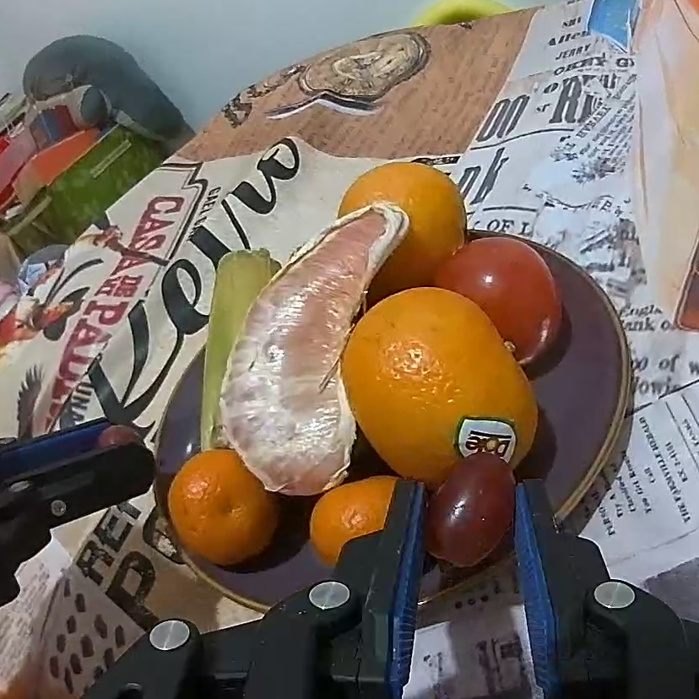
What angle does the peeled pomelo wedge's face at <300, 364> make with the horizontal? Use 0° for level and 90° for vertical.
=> 21 degrees.
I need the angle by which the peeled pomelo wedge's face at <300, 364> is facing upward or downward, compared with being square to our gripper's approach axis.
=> 38 degrees up.
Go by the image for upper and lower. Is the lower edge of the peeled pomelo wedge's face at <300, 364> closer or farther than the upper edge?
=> Closer.
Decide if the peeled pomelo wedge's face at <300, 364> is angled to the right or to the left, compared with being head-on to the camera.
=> Left.
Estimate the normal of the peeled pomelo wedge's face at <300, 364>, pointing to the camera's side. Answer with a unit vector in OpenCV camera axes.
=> x=-0.21, y=-0.44, z=-0.88
